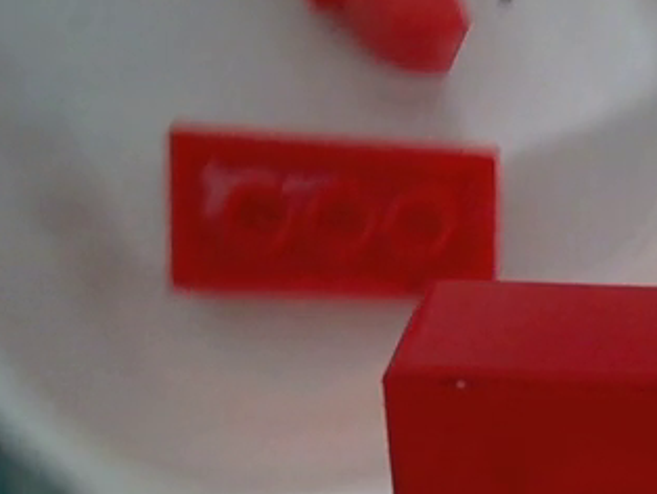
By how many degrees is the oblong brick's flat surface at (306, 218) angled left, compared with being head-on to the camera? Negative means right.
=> -1
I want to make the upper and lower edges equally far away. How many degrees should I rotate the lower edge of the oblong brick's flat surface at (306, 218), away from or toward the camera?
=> turn it 2° away from the camera
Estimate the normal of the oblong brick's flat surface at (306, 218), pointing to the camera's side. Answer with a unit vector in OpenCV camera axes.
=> (0.04, 0.00, -1.00)
